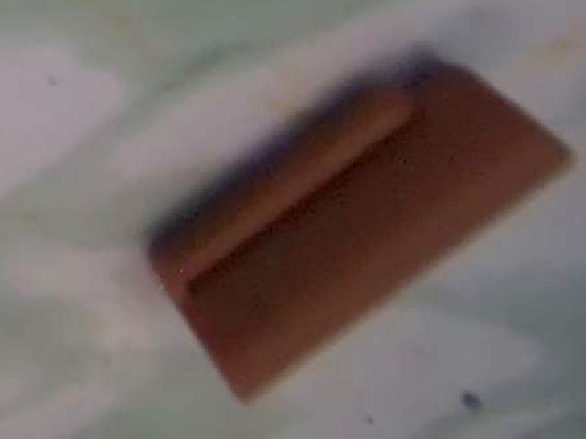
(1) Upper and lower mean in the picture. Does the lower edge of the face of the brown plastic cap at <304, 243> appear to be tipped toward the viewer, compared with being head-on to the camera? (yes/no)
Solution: No
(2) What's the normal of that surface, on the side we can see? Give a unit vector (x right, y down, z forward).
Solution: (0.20, 0.28, -0.94)
